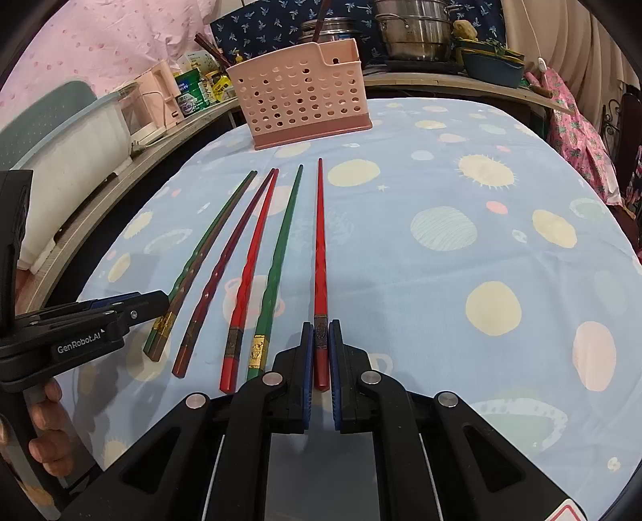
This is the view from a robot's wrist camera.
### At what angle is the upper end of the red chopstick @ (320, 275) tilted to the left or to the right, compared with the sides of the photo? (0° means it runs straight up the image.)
0°

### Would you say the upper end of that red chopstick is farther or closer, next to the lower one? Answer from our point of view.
Farther

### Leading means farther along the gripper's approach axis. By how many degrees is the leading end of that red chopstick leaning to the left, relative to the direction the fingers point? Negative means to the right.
1

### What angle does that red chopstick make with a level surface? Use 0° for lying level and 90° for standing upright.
1°

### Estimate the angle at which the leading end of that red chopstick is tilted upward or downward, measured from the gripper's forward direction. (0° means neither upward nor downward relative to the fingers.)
33° upward

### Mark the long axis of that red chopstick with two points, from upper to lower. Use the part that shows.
(320, 158) and (321, 391)

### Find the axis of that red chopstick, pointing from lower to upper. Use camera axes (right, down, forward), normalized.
(0.00, -0.72, 0.69)

